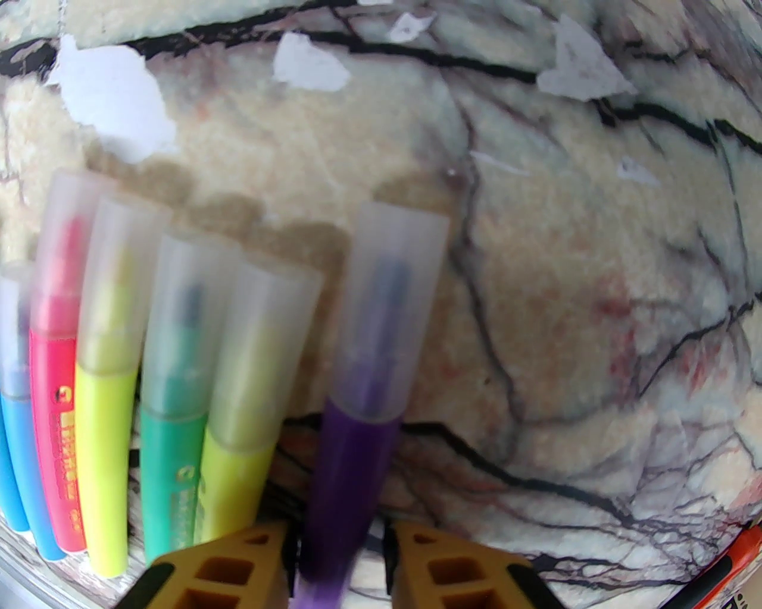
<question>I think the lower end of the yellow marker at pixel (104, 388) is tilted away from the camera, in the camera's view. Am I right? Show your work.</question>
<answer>Ends: lower (111, 577); upper (136, 197)
Axis, upper to lower (right, down, forward): [-0.36, 0.91, 0.20]
Result: yes</answer>
